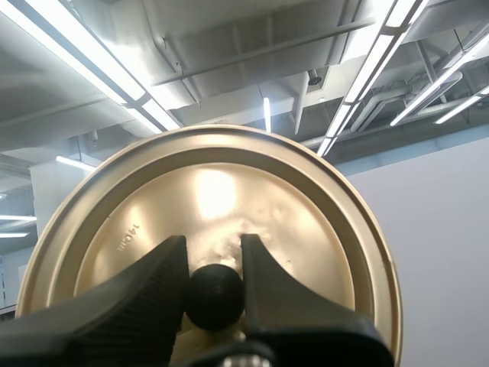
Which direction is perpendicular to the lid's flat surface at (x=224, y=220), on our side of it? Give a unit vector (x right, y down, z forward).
x=0.05, y=-0.23, z=-0.97
